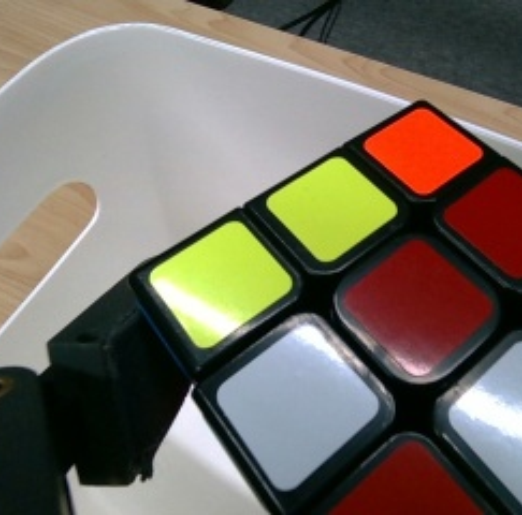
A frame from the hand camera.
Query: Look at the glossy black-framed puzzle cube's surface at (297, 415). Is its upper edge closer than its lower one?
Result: no
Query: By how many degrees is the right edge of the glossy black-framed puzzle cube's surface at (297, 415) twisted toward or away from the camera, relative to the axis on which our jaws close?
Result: 1° toward
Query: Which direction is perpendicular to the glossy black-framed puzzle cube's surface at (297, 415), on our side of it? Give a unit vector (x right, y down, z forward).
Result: x=-0.18, y=-0.49, z=-0.85
